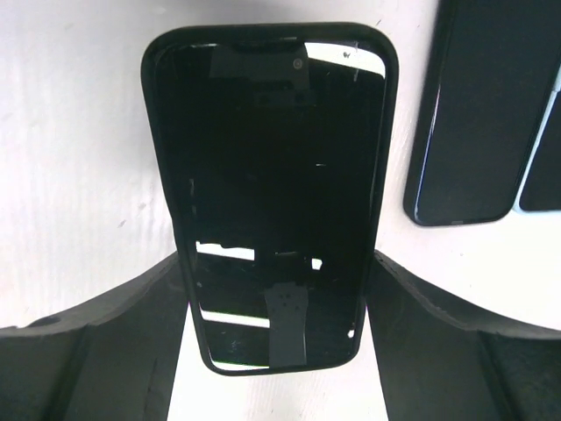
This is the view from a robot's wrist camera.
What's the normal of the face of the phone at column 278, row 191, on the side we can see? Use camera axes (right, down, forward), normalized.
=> [0.05, 0.46, -0.89]
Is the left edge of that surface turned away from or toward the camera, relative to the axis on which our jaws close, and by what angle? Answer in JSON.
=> {"direction": "toward", "degrees": 3}
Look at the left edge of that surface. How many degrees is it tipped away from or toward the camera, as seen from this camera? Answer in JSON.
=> {"direction": "toward", "degrees": 3}
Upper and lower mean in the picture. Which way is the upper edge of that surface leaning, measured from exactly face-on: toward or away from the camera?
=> toward
